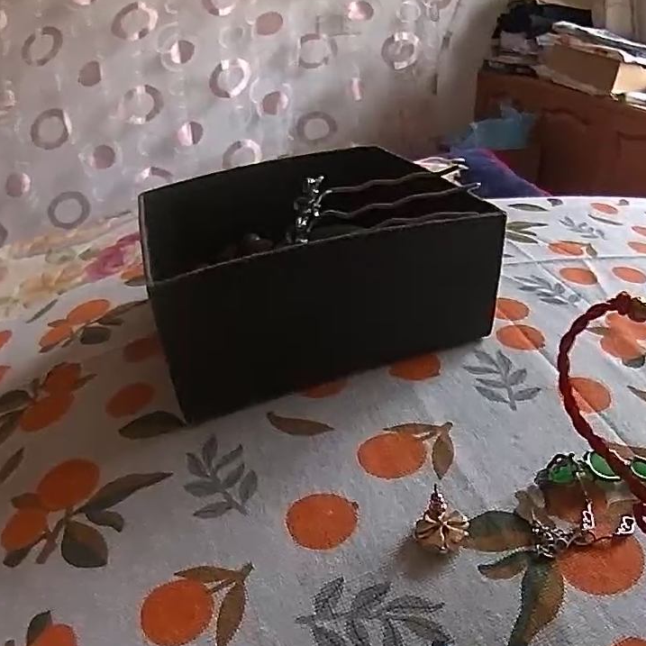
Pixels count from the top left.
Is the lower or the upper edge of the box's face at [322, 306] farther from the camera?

The lower edge

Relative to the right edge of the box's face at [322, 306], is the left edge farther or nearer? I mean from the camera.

Nearer

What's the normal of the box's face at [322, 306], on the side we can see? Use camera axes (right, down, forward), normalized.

x=0.32, y=0.47, z=-0.82

